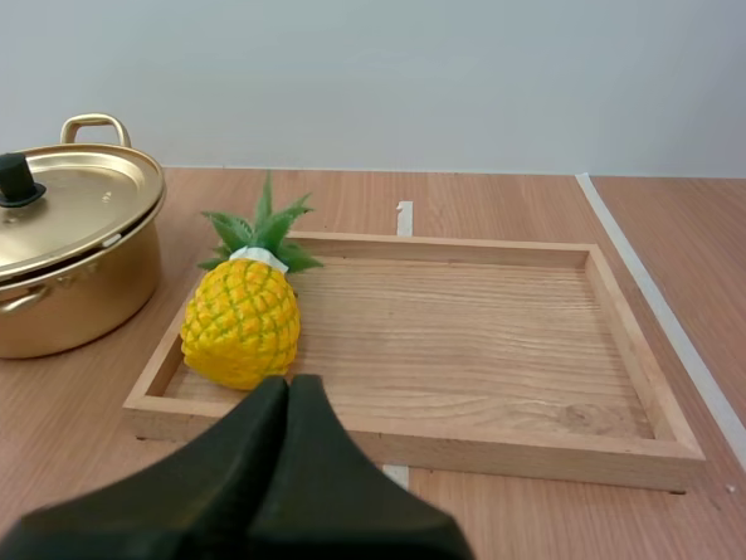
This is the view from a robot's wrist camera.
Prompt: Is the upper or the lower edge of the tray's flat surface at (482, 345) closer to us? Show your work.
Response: Normal (right, down, forward): x=0.00, y=-0.78, z=-0.63
Result: the lower edge

